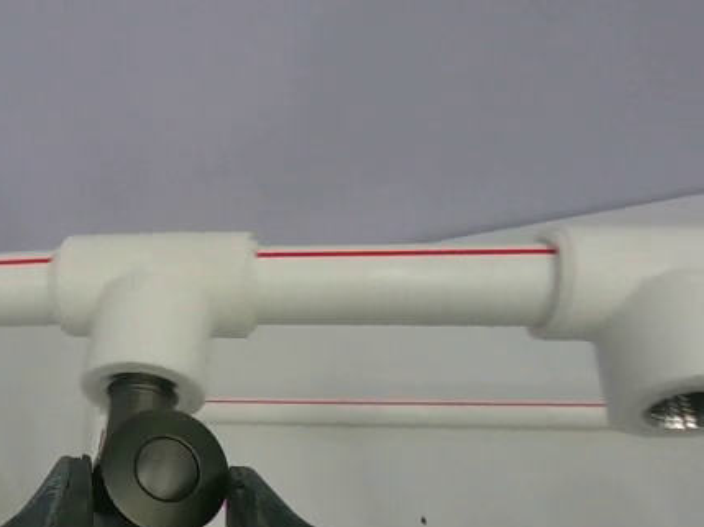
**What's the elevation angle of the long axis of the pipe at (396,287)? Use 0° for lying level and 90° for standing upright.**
2°

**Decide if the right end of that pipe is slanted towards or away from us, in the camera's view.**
Away

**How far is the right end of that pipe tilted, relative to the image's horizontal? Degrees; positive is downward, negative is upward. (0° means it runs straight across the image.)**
0

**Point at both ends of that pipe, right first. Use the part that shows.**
(555,286) and (255,287)

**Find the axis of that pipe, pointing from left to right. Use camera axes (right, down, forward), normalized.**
[0.99, 0.01, 0.10]

